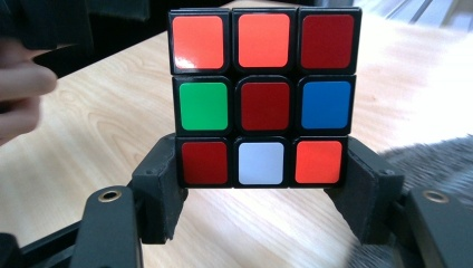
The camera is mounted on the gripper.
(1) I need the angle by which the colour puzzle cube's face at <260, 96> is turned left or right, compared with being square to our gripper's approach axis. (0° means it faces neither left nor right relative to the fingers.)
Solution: left by 3 degrees
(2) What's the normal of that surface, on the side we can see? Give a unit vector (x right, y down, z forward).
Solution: x=-0.04, y=0.23, z=-0.97
